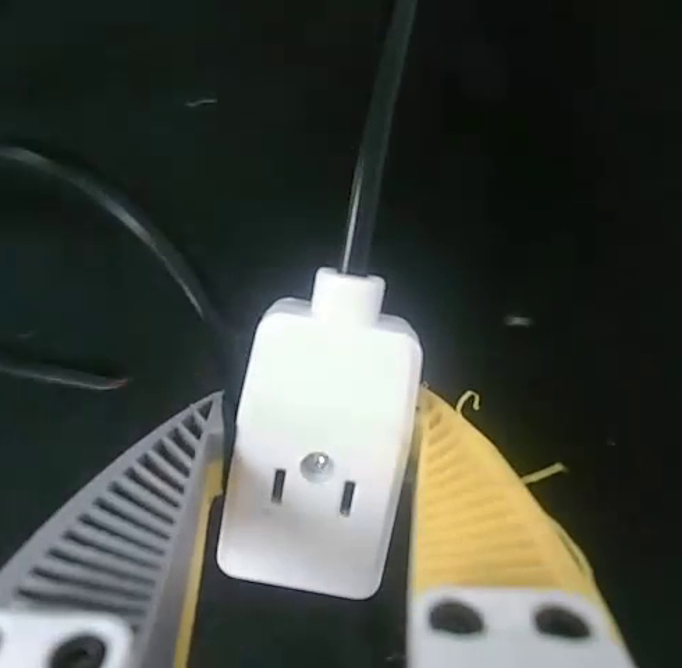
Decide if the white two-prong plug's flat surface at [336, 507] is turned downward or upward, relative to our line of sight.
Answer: Down.
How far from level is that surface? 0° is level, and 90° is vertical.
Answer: 5°.
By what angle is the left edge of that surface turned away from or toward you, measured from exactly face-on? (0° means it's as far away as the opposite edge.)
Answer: 0°.
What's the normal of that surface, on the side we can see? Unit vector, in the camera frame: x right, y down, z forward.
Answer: (0.01, 0.08, -1.00)
